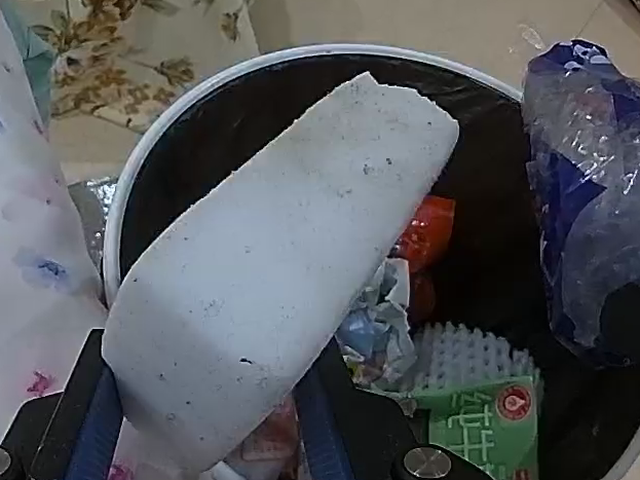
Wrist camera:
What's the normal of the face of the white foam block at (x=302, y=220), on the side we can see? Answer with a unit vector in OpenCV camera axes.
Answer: [0.33, -0.60, -0.73]
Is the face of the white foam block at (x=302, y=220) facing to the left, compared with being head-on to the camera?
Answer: no
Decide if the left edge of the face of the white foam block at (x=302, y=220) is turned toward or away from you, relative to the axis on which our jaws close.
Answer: toward me
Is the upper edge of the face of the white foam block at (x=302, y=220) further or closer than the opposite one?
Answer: further
